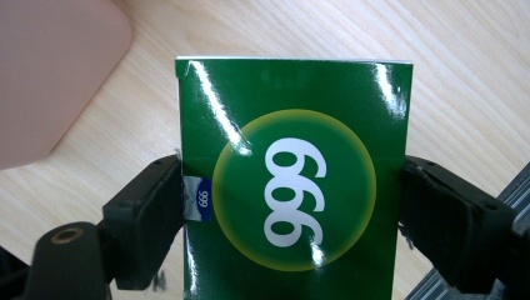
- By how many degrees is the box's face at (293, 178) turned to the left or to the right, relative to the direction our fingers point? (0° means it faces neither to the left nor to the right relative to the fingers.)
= left by 1°
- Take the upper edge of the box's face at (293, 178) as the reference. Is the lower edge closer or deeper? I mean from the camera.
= deeper
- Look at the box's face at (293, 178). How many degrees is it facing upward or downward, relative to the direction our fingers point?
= up by 11°
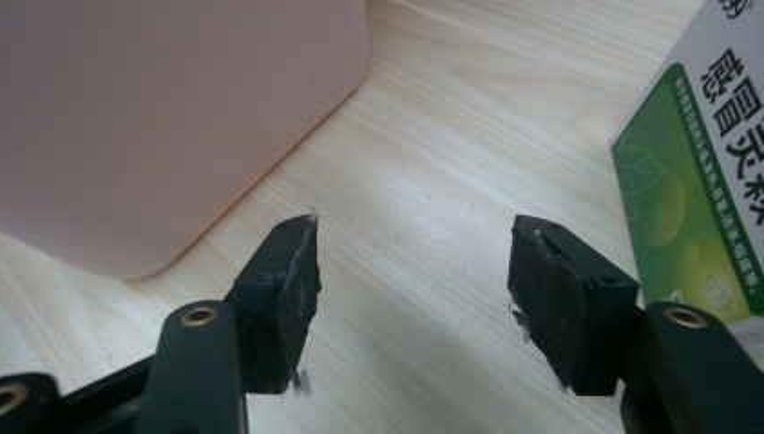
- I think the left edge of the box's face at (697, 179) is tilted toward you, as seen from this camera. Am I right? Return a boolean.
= false
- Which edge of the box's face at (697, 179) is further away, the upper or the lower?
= upper
